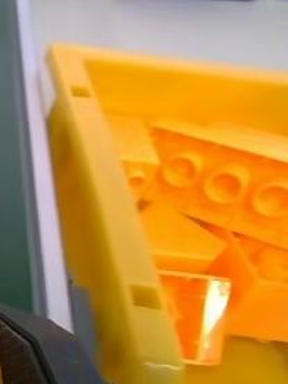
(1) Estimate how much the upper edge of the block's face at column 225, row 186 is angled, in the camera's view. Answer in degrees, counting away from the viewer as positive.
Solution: -9
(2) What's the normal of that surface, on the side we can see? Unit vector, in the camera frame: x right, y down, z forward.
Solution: x=-0.20, y=0.16, z=-0.97
